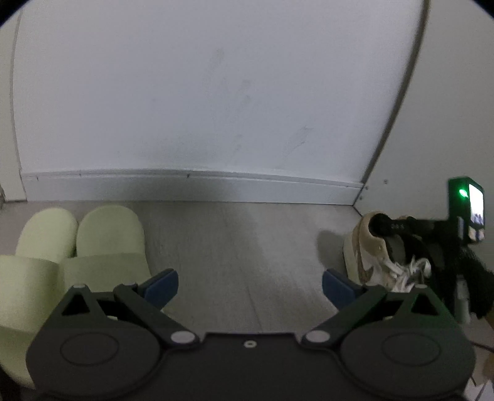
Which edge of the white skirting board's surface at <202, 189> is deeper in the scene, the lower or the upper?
The lower edge.

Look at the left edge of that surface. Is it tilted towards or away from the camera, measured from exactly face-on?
Towards the camera.

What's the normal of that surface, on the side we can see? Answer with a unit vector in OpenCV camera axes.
[0.28, 0.54, -0.80]

